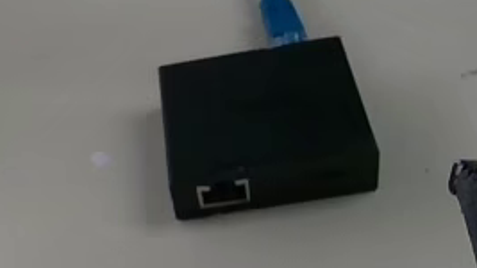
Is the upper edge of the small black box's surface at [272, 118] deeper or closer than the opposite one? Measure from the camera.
Deeper.
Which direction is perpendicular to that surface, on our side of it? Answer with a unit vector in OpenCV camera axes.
x=-0.06, y=-0.58, z=-0.81
